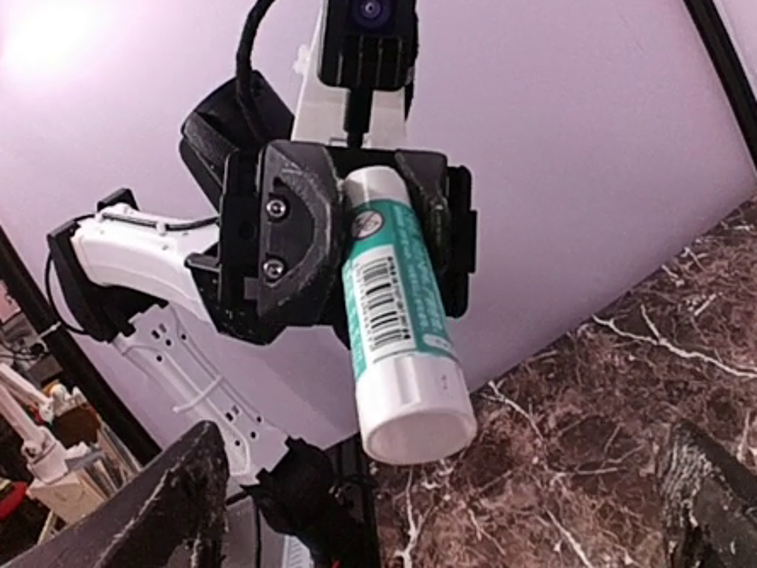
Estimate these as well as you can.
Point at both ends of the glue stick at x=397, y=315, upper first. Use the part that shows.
x=373, y=166 and x=424, y=462

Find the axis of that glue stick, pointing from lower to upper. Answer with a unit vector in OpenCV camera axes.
x=-0.10, y=-0.73, z=0.67

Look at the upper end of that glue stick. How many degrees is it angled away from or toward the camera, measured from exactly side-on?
away by 42 degrees

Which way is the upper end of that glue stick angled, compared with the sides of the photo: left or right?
left

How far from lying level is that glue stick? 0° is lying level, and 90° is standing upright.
25 degrees

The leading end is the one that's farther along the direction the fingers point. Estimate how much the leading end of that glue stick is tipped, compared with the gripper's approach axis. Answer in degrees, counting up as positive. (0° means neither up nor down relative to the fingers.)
11

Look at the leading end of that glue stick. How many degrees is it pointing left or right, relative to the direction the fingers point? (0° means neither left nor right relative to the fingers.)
left by 11 degrees

